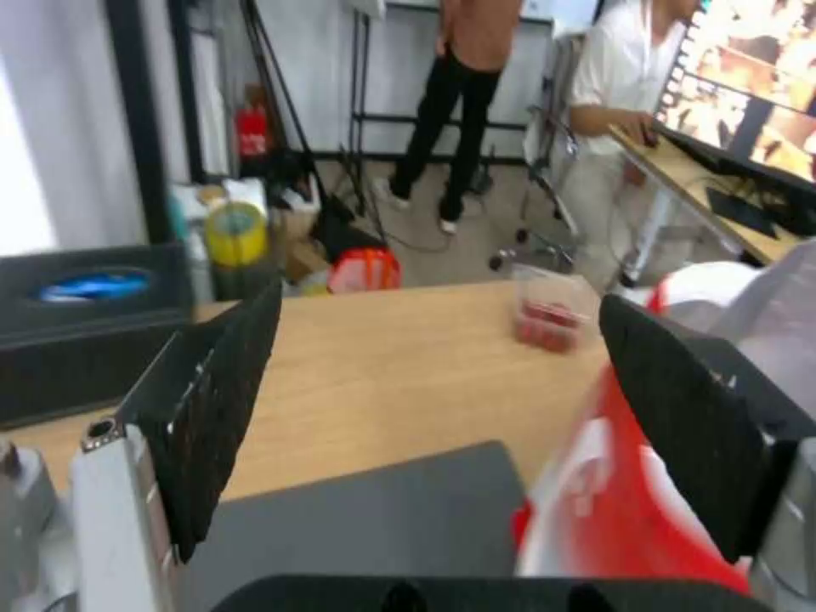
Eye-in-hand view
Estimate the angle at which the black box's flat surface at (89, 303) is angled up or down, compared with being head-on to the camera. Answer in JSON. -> {"direction": "up", "degrees": 57}
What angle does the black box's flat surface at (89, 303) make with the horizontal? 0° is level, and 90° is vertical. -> 2 deg.
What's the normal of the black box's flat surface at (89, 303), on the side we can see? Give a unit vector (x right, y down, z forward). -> x=0.13, y=-0.81, z=-0.57
